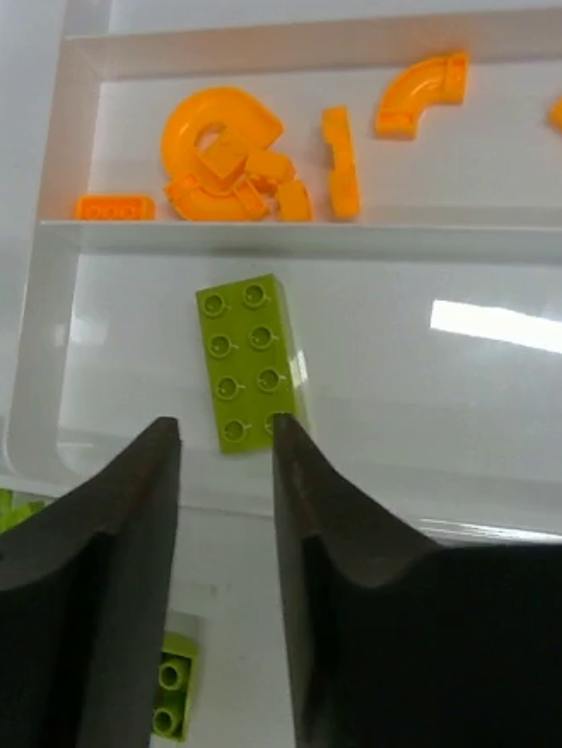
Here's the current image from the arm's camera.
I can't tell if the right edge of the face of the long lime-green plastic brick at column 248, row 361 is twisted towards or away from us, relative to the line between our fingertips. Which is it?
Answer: towards us
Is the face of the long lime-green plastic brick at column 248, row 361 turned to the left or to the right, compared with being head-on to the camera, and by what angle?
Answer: to the left by 14°
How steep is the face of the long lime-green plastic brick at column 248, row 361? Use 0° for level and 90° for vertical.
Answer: 2°
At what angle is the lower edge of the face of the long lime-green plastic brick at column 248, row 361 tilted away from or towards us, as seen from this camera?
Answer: towards us by 7°
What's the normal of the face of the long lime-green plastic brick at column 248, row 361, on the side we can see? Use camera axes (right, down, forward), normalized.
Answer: (-0.19, -0.09, -0.98)
